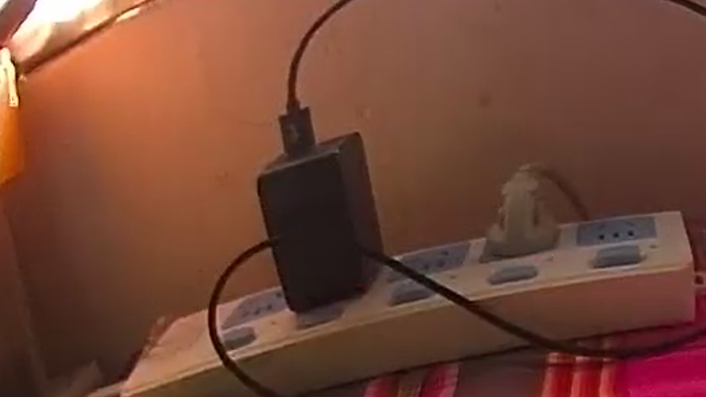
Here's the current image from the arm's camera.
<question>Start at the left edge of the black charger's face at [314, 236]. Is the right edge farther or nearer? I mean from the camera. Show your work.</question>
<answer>Normal (right, down, forward): [-0.12, 0.25, -0.96]
Result: nearer</answer>
